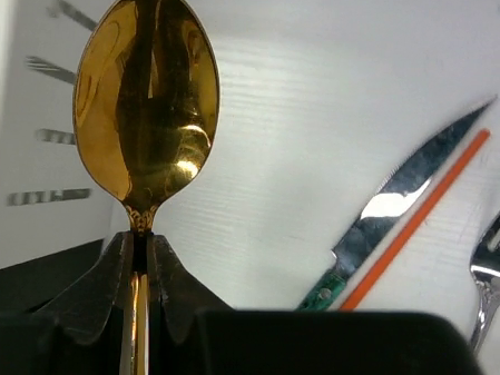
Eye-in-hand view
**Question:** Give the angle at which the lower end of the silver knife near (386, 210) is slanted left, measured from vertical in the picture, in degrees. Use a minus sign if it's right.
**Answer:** 39

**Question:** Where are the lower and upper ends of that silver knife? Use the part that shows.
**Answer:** (303, 313) and (482, 91)

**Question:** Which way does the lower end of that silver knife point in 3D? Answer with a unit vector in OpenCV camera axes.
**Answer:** [-0.57, 0.82, 0.08]

